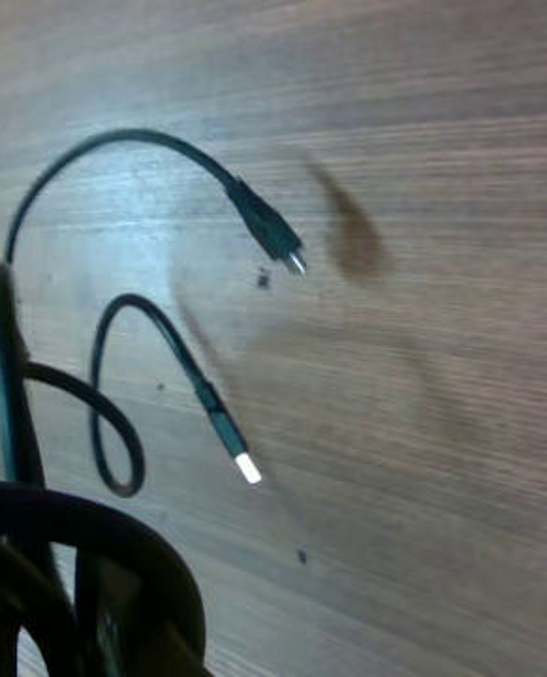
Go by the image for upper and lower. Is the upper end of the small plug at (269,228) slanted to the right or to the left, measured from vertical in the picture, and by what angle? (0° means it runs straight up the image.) left by 39 degrees
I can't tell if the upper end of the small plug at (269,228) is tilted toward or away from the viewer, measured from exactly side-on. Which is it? away
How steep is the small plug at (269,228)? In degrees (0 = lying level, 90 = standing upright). 0 degrees
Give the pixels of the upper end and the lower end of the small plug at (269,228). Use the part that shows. (232,183) and (305,273)
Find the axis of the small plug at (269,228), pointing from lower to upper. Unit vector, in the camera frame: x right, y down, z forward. [-0.57, -0.80, 0.20]
